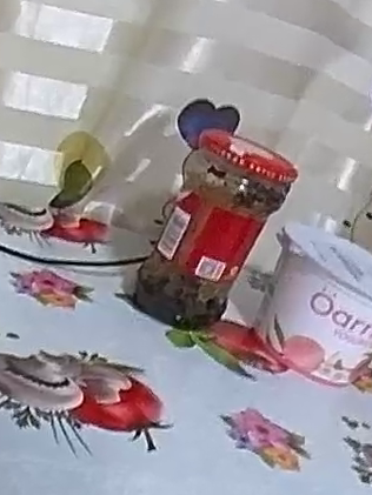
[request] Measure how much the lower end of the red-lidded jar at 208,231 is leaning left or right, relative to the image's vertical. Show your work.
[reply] Ends: lower 166,323; upper 252,142
Result: Left by 25 degrees.
